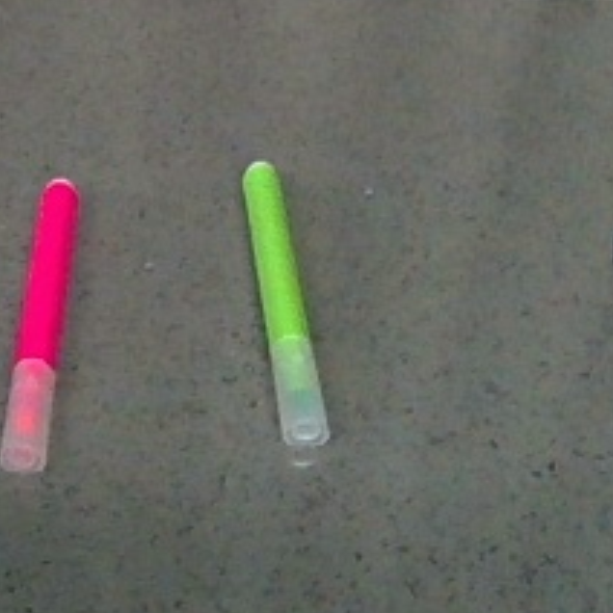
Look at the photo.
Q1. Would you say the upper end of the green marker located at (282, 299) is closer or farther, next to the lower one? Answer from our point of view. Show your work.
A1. Ends: upper (258, 162); lower (307, 447)
Axis, lower to upper (right, down, forward): (-0.12, -0.72, 0.68)
Result: farther

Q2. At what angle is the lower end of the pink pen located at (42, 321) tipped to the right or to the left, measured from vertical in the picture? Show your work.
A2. Ends: lower (19, 471); upper (64, 180)
Result: 9 degrees left

